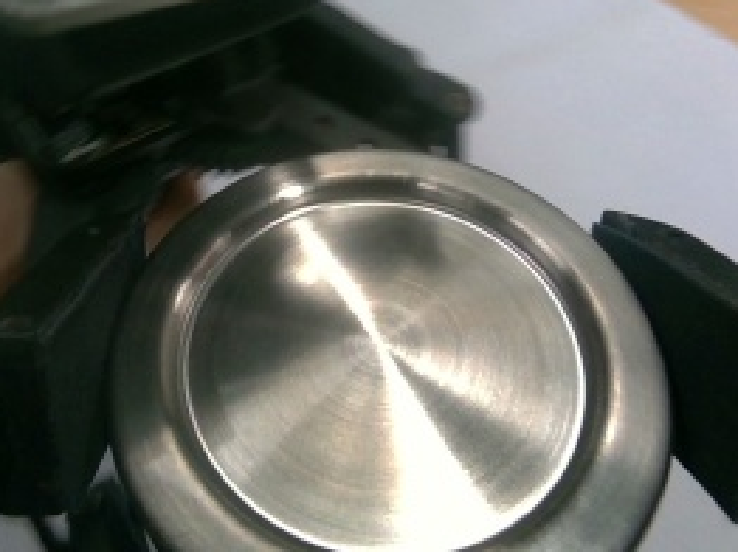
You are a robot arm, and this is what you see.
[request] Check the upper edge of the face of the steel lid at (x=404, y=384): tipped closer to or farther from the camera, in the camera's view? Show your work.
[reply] Normal (right, down, forward): x=0.06, y=-0.42, z=-0.90
Result: Farther from the camera
